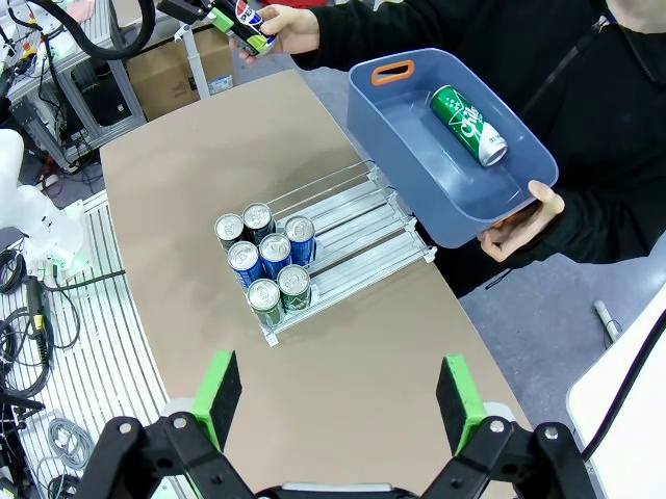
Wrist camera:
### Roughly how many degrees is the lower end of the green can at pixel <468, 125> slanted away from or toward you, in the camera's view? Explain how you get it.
Ends: lower <499, 160>; upper <435, 91>
Axis, upper to lower (right, down, forward): x=0.52, y=0.79, z=-0.32
Result: 21° toward

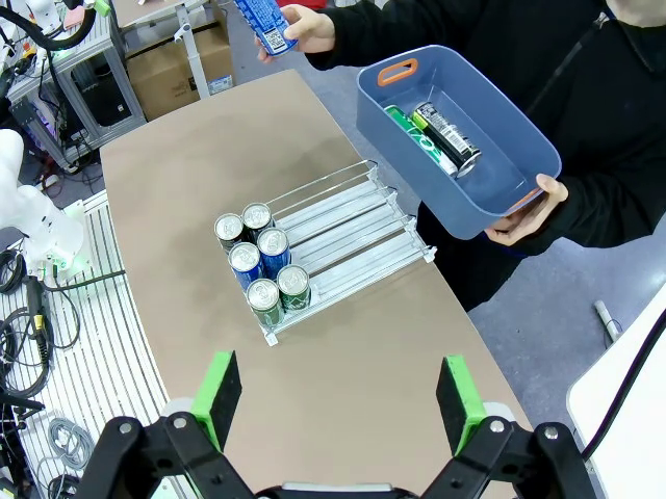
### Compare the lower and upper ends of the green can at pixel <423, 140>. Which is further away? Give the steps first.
Ends: upper <388, 105>; lower <456, 175>
Axis, lower to upper (right, down, forward): x=-0.61, y=-0.76, z=0.22
Result: Upper

